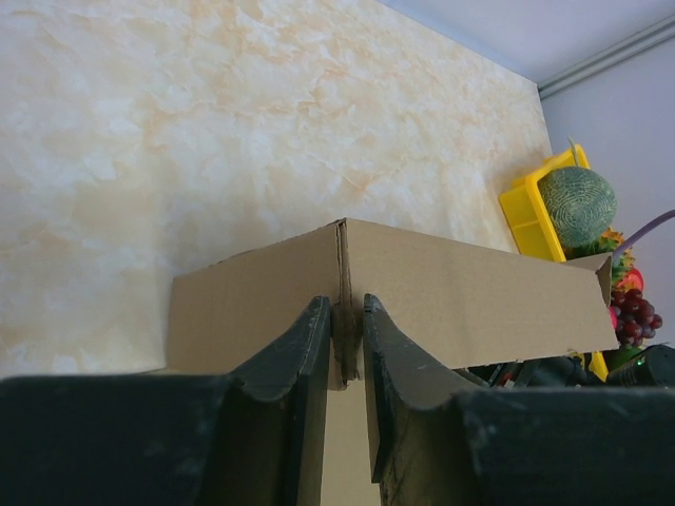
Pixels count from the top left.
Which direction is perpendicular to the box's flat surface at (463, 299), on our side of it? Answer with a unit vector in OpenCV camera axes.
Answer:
x=0.62, y=-0.27, z=-0.74
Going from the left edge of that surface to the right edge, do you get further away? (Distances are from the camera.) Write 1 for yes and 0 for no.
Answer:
1
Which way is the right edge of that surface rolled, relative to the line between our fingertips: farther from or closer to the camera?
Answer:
Farther.
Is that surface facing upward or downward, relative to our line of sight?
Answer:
Up.
